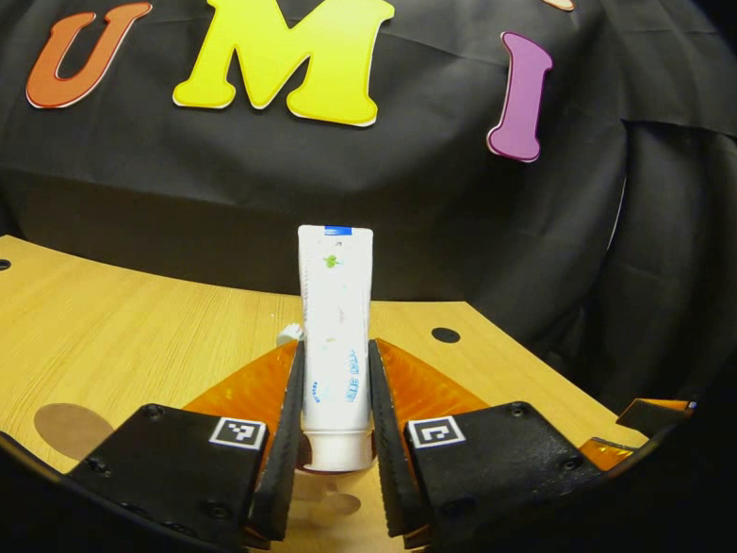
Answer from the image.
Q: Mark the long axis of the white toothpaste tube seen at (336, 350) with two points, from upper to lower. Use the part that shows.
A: (336, 225) and (337, 471)
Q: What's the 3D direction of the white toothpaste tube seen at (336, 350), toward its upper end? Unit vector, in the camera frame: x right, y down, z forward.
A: x=-0.04, y=-0.97, z=0.25
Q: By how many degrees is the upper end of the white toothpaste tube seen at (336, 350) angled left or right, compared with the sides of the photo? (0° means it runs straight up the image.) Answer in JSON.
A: {"direction": "none", "degrees": 0}
